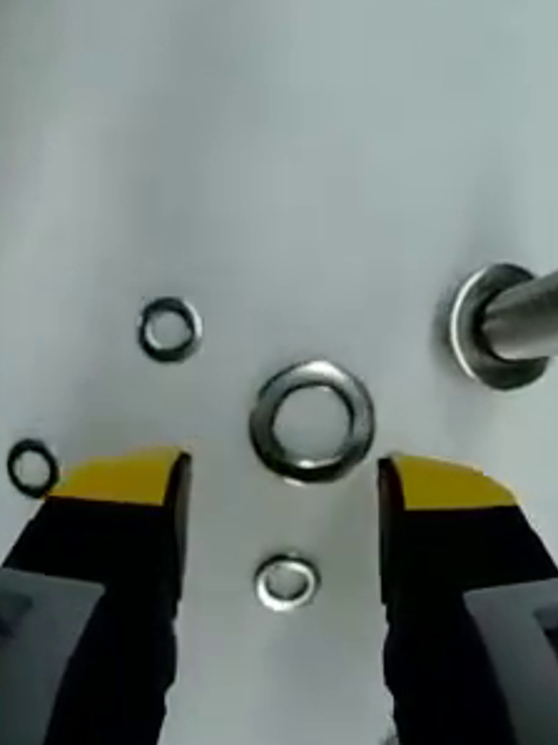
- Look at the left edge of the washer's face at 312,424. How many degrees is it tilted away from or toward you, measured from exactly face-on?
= 5 degrees toward
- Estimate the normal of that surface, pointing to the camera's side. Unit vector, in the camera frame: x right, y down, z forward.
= x=0.03, y=-0.01, z=-1.00
